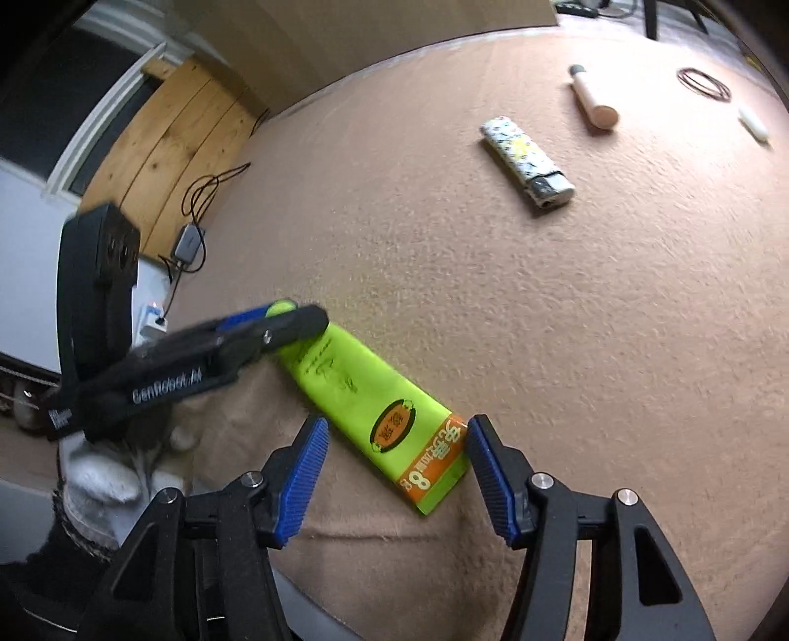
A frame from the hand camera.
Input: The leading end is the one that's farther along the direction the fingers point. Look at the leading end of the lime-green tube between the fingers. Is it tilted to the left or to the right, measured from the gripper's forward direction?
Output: Left
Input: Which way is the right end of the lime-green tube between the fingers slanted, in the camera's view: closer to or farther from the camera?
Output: Closer
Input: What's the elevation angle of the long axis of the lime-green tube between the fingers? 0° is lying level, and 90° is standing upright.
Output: 5°
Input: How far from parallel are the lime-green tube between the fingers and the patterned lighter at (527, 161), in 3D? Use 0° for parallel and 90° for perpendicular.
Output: 38°
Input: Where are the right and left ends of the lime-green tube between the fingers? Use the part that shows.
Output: (459, 481) and (299, 331)
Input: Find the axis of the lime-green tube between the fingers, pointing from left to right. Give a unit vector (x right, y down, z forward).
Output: x=0.69, y=0.49, z=-0.53
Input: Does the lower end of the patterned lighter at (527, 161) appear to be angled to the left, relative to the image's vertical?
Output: No
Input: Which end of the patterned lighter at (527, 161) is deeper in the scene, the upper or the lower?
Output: Upper
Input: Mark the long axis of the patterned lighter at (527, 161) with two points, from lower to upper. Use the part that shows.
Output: (560, 206) and (490, 118)
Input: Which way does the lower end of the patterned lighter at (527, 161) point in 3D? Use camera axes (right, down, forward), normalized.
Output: x=0.18, y=0.88, z=-0.44
